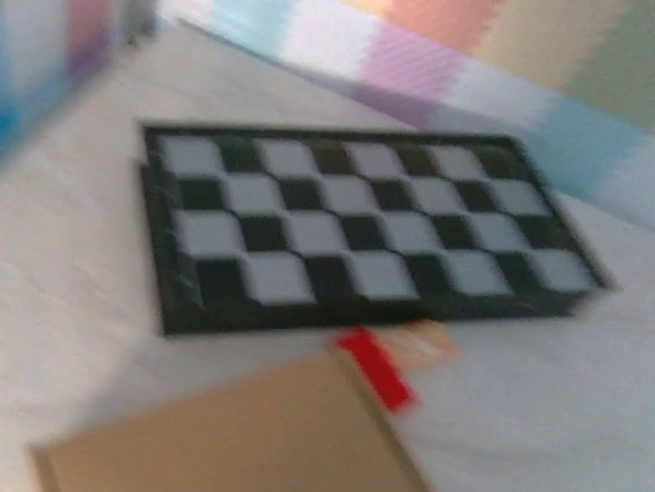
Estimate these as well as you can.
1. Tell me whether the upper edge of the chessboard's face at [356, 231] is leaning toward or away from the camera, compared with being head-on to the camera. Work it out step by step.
Normal (right, down, forward): (0.34, -0.64, -0.69)
Result: away
